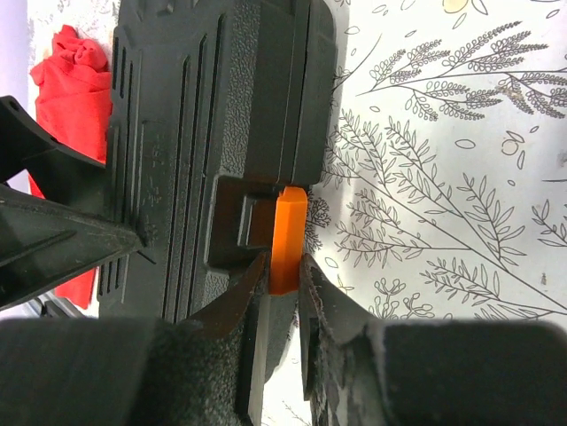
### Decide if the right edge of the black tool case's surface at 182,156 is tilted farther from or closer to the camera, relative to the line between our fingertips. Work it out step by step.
Normal (right, down, forward): x=-0.68, y=0.03, z=-0.73
Line between the fingertips: x=1.00, y=0.00, z=-0.02
Result: closer to the camera

